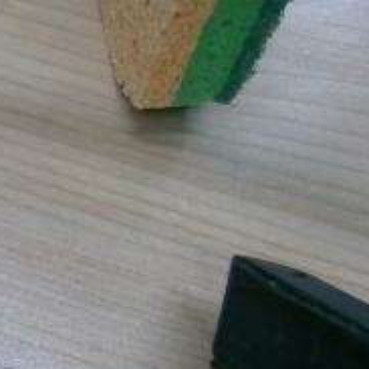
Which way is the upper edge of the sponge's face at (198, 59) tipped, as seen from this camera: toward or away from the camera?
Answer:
toward the camera
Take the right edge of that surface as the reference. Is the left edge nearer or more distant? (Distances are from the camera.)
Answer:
nearer
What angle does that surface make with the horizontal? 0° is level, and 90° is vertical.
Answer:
77°
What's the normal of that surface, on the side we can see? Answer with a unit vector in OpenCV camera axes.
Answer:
(0.27, 0.69, -0.67)
